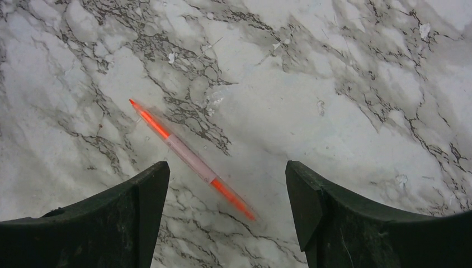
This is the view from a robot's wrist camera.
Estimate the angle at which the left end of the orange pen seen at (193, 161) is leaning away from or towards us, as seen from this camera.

4 degrees away from us

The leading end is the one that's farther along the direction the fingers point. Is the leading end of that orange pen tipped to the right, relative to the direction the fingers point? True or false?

false

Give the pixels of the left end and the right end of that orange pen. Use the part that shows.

(129, 99) and (255, 219)

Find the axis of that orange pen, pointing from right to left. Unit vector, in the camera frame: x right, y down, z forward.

(-0.73, -0.69, 0.01)

